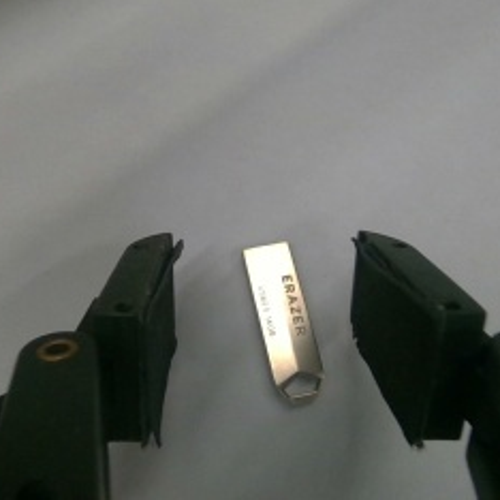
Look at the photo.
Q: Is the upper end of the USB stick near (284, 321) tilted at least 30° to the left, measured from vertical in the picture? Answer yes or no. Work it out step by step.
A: Ends: upper (264, 244); lower (305, 402)
Result: No.
